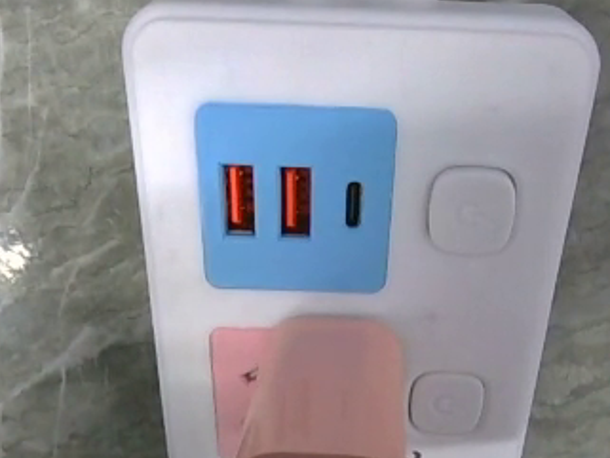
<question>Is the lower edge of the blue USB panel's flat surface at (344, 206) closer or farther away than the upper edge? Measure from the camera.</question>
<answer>Farther away.</answer>
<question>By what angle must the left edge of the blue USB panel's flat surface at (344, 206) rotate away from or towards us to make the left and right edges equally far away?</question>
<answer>Turn it towards us by 1 degree.</answer>
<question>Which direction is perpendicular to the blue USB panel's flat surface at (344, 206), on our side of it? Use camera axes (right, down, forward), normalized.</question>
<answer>(-0.06, 0.34, -0.94)</answer>
